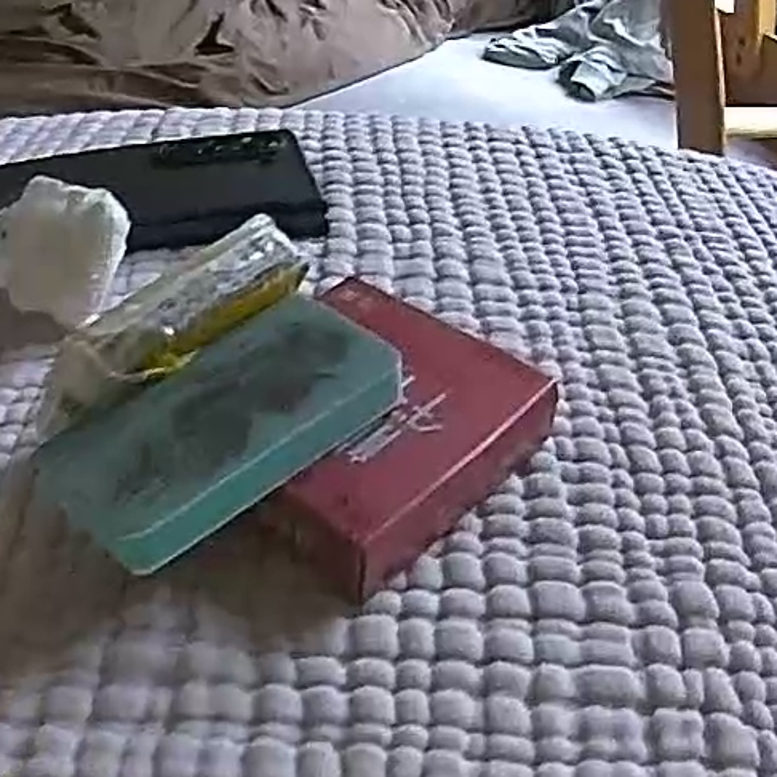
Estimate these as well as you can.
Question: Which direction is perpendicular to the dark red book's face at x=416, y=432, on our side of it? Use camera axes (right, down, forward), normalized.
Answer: x=0.05, y=-0.79, z=-0.62

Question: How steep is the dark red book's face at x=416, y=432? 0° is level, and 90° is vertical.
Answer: 1°

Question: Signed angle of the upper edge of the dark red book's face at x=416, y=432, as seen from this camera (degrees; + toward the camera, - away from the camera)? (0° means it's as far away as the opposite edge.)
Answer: -50

